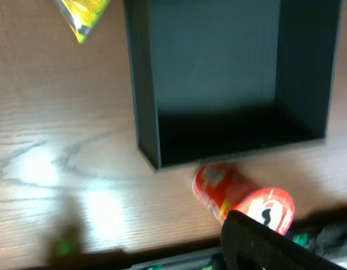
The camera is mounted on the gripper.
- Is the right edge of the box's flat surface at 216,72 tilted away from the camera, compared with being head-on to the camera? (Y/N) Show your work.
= Normal (right, down, forward): x=0.37, y=0.25, z=-0.90
Result: Y
